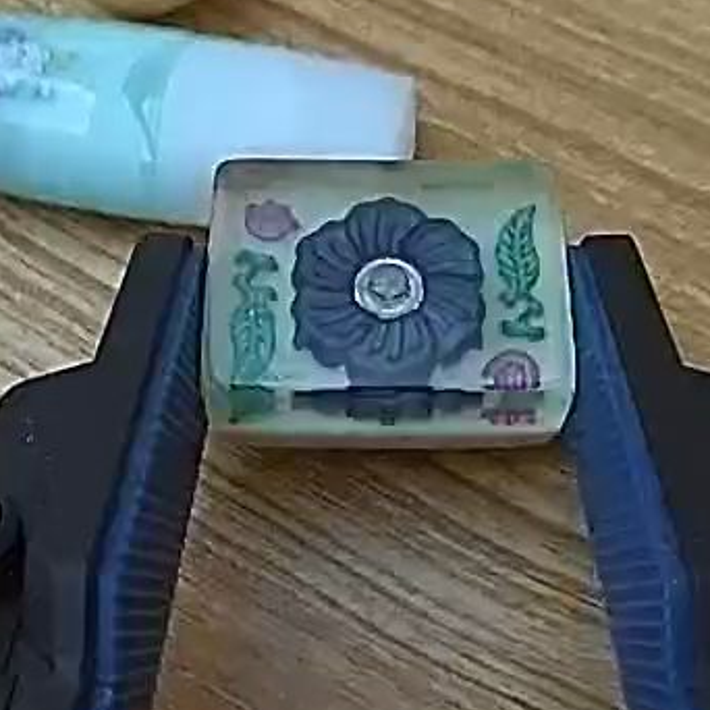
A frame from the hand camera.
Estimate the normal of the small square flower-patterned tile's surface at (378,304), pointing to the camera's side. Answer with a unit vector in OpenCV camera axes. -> x=-0.16, y=-0.32, z=-0.93
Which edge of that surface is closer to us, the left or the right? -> Right.
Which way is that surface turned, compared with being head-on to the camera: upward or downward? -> Up.
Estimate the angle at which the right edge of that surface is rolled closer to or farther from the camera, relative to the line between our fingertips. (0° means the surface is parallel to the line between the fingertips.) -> Closer by 9°.
